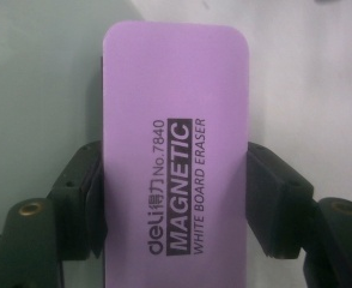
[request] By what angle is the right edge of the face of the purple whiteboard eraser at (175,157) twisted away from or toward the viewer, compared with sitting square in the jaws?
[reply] 5° away from the viewer.
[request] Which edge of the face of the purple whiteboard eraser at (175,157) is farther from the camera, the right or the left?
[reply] The right edge.
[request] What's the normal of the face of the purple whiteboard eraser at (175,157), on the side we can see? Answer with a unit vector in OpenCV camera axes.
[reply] [0.20, -0.04, -0.98]
